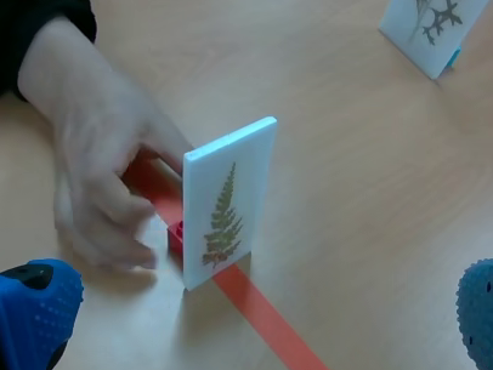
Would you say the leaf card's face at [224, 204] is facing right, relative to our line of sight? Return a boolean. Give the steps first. Normal (right, down, forward): [0.61, 0.62, -0.50]
Result: True
